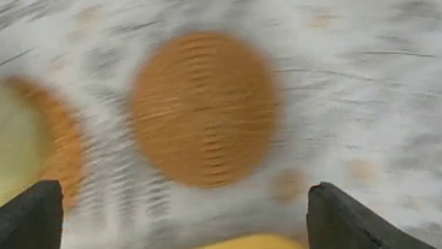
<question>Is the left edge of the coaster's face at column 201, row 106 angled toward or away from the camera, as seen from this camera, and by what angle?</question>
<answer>away by 6 degrees</answer>
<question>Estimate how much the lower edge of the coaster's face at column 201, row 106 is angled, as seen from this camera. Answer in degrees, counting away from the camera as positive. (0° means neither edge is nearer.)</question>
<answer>-7</answer>
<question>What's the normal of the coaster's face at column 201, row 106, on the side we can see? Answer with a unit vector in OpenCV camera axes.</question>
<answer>[-0.08, -0.09, -0.99]</answer>
